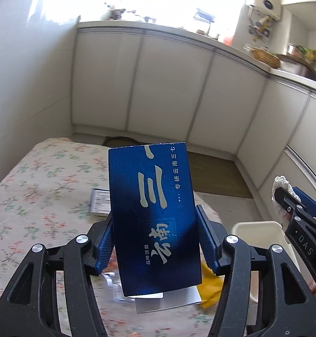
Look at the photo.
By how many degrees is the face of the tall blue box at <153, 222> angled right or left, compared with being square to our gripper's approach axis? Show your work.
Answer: Normal (right, down, forward): x=0.11, y=-0.26, z=-0.96
Fingers: x=-0.01, y=-0.26, z=0.97
Result: right by 7°
